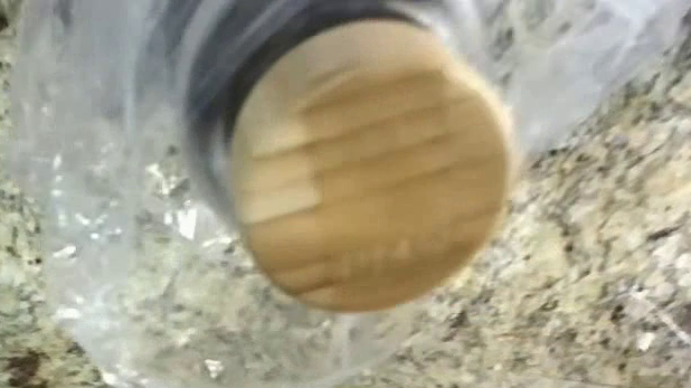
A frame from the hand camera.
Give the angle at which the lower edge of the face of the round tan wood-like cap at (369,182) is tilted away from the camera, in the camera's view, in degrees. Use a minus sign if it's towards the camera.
23
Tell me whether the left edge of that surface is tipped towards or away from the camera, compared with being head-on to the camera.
towards
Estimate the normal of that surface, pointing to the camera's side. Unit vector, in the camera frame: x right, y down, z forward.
[0.22, 0.39, -0.89]
